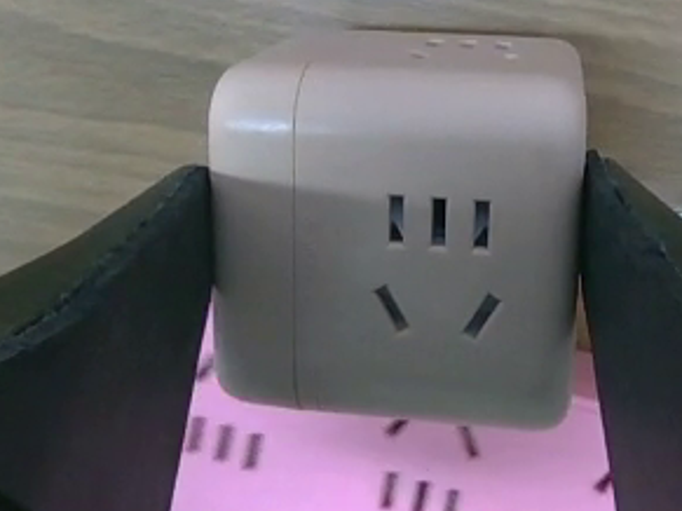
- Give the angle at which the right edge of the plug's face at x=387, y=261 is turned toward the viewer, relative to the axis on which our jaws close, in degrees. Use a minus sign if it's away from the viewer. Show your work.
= Normal (right, down, forward): (-0.22, 0.34, -0.92)
Line between the fingertips: (0.99, 0.00, -0.10)
Result: 7
